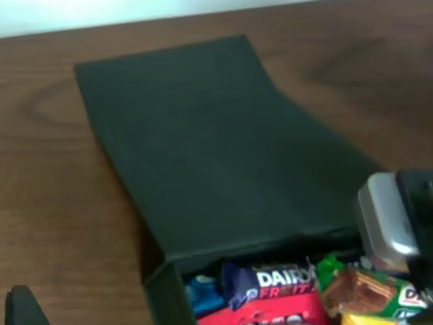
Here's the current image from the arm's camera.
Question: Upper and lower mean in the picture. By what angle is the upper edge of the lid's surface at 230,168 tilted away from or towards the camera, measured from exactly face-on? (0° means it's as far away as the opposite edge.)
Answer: away from the camera by 53 deg

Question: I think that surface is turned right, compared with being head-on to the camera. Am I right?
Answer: yep

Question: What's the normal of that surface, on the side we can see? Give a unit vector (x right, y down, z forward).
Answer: [0.14, -0.80, -0.58]

